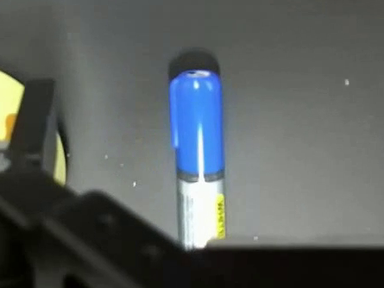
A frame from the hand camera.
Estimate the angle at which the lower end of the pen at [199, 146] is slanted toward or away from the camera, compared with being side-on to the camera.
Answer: 15 degrees away from the camera.
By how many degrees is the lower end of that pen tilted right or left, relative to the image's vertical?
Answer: 3 degrees right.
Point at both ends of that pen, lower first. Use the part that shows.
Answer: [206, 248] and [194, 50]
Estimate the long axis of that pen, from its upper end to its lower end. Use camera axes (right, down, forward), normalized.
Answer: (0.05, 0.97, 0.25)
